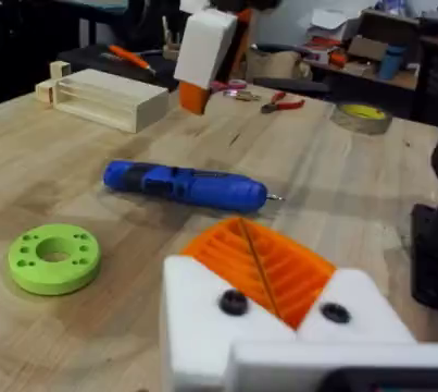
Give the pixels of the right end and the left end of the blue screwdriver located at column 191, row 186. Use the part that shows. column 282, row 201 and column 104, row 172
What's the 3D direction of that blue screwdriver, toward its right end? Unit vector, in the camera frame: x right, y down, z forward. x=0.99, y=0.17, z=-0.01
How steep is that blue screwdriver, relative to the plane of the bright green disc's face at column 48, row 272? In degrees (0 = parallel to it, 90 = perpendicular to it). 2°
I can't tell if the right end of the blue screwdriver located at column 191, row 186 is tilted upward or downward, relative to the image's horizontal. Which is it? downward
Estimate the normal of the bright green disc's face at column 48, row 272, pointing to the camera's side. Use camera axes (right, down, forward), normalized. x=0.18, y=-0.83, z=-0.53
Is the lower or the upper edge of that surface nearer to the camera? the lower edge
